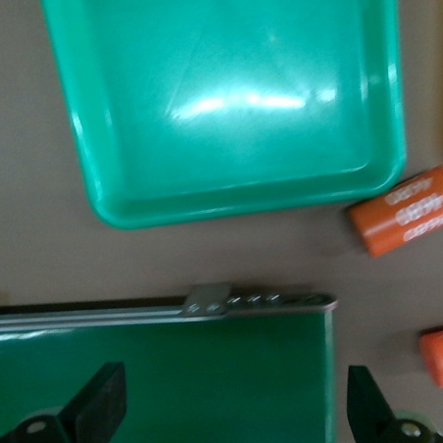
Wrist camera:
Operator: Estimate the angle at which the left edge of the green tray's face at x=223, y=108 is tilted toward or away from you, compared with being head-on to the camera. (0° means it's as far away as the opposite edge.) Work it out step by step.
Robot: Normal (right, down, forward): [-0.12, 0.19, -0.97]
Result: 6° away.
